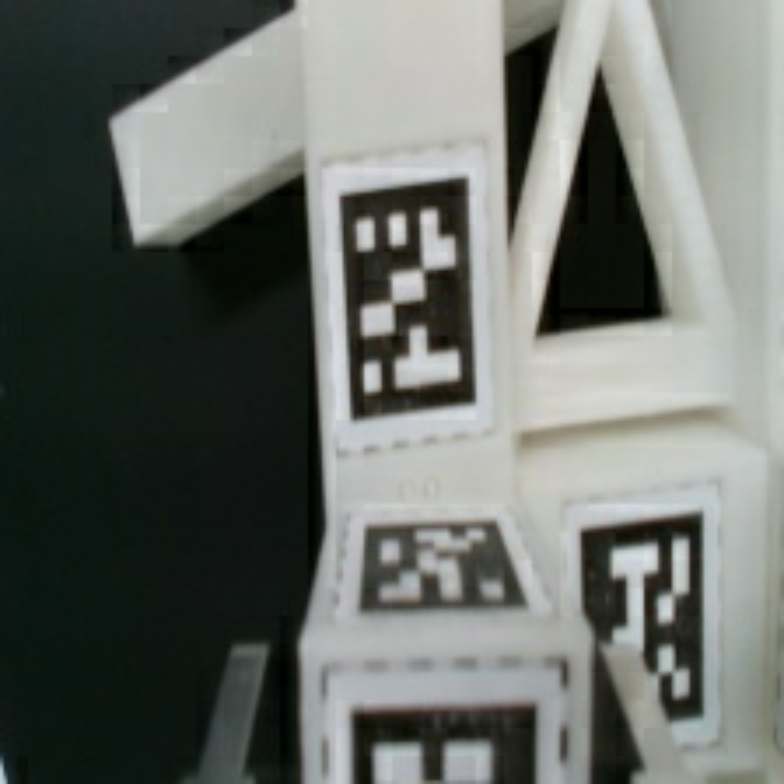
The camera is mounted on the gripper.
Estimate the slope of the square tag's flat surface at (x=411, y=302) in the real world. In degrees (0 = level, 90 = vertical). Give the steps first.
Normal (right, down, forward): x=-0.02, y=0.05, z=-1.00
Up: x=-0.01, y=0.17, z=-0.99
Result: 7 degrees.
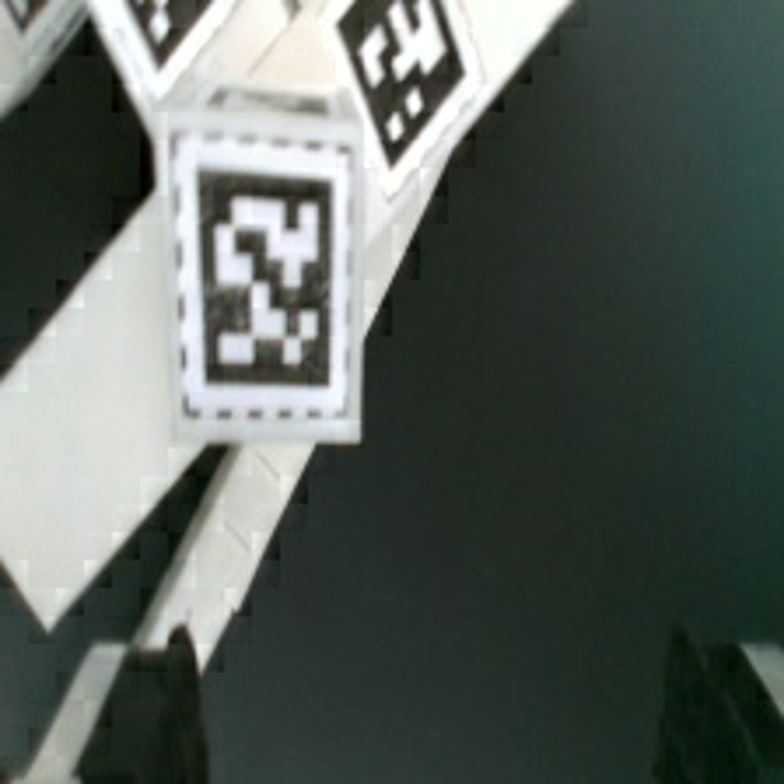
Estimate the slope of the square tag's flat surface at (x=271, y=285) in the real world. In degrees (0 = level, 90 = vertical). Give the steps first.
Normal (right, down, forward): x=0.13, y=0.37, z=-0.92
Up: x=0.12, y=0.35, z=-0.93
Result: 1 degree.
